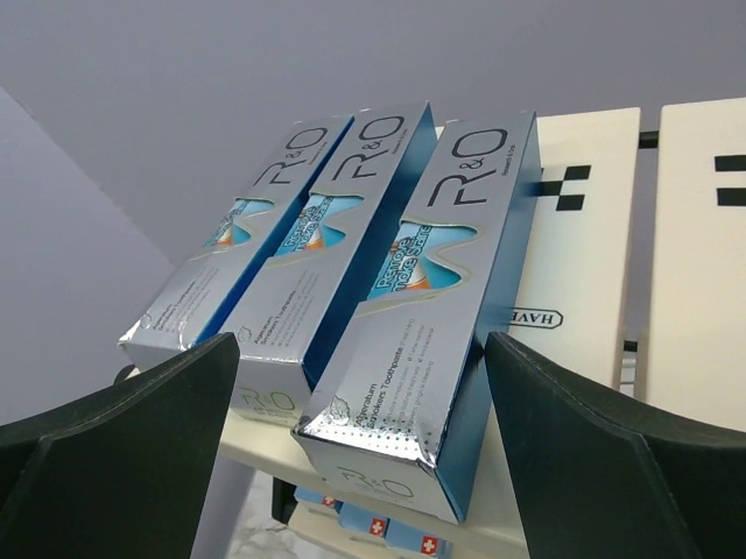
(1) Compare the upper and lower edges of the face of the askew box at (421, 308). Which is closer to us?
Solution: lower
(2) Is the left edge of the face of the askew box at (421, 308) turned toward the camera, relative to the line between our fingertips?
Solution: no
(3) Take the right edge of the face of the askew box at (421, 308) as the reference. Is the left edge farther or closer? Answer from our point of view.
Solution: farther
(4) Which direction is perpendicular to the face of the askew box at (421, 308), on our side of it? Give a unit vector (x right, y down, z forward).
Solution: x=-0.33, y=-0.70, z=-0.63
